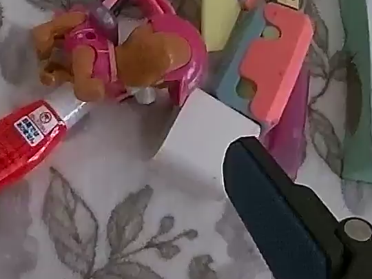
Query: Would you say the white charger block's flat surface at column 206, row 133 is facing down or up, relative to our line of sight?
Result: up
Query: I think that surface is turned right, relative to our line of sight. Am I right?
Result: yes
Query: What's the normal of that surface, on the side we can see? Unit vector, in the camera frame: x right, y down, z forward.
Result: (0.34, -0.17, -0.92)
